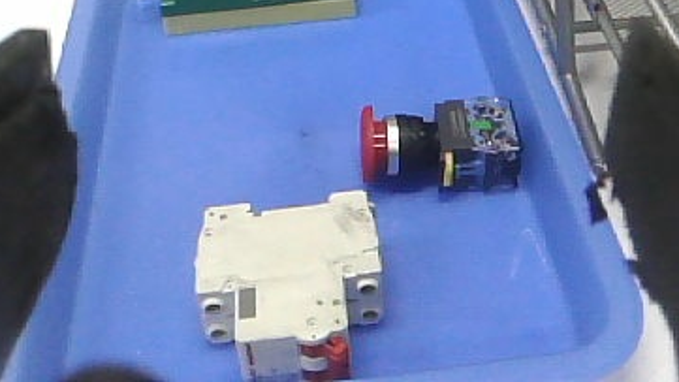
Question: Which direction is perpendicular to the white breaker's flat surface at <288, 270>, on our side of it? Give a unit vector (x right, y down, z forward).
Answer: [-0.05, -0.63, -0.77]

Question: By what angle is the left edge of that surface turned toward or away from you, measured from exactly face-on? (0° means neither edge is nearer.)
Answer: Away by 6°

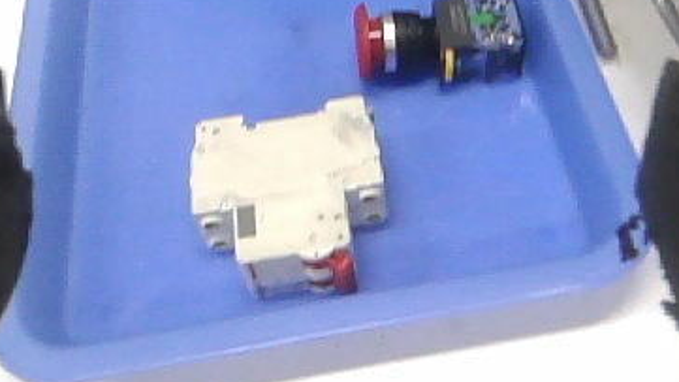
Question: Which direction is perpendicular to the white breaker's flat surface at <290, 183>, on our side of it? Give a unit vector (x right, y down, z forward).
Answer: [-0.08, -0.48, -0.88]

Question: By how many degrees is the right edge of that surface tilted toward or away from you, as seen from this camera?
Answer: Toward by 8°

